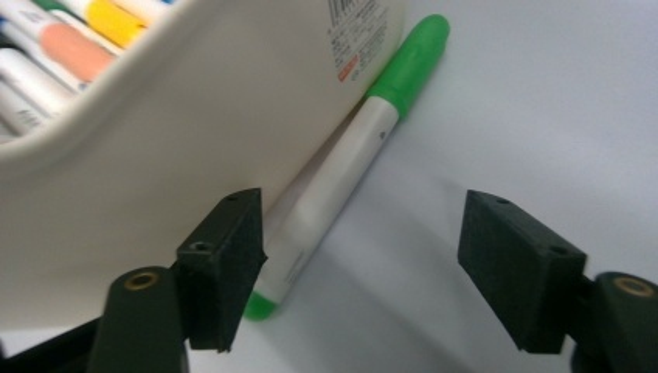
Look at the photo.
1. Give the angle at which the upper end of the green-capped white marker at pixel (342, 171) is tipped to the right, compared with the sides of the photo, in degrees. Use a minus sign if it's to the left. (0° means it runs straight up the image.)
33
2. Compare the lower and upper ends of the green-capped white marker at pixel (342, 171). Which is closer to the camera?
lower
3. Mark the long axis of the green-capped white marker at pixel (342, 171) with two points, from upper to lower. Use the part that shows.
(442, 16) and (247, 317)
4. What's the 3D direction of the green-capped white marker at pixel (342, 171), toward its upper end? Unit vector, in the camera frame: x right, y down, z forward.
[0.53, -0.82, 0.20]
